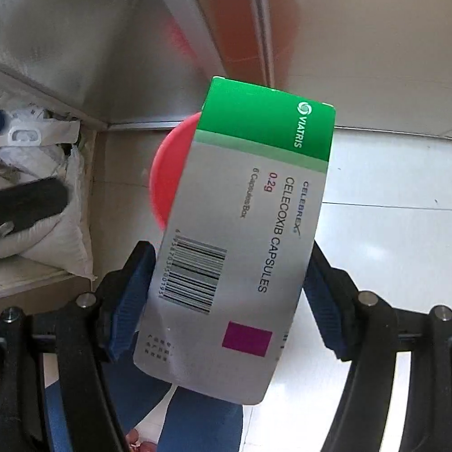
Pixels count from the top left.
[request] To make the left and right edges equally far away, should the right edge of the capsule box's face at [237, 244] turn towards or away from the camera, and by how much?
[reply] turn it away from the camera by 1°
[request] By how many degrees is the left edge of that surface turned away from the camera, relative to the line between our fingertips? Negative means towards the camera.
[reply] 3
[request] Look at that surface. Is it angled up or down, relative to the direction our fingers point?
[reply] up
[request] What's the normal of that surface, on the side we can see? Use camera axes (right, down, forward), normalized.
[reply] [-0.06, -0.02, -1.00]
